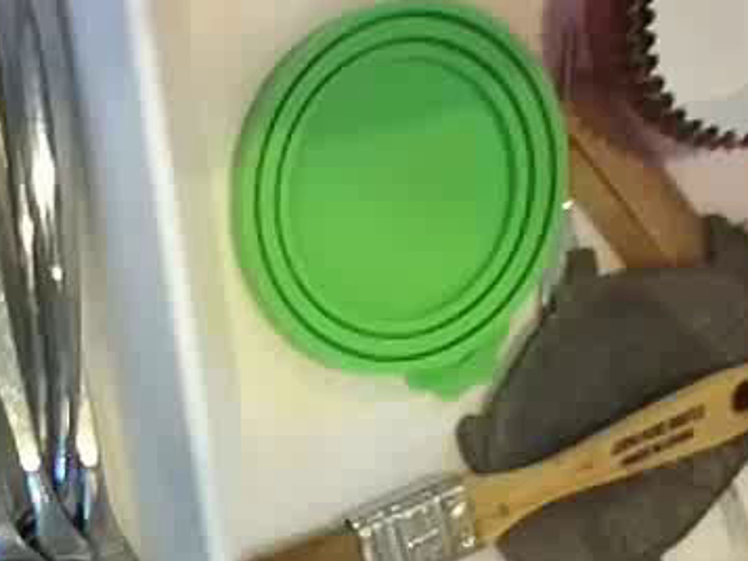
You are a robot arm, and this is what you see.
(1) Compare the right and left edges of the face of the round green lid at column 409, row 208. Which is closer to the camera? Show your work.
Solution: Normal (right, down, forward): x=0.44, y=0.05, z=-0.89
Result: left
